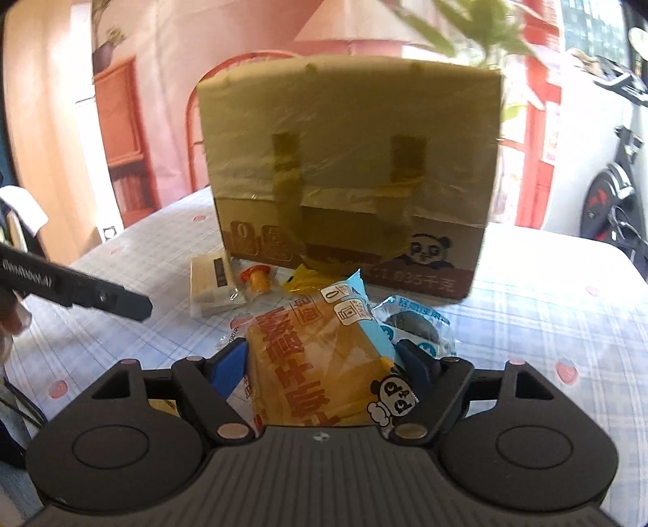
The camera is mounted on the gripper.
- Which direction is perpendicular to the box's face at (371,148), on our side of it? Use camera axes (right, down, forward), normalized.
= (-0.35, 0.49, -0.80)
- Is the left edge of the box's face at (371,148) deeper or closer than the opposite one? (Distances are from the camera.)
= Deeper.
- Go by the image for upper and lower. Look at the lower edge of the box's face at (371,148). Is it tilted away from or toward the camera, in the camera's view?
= Away from the camera.
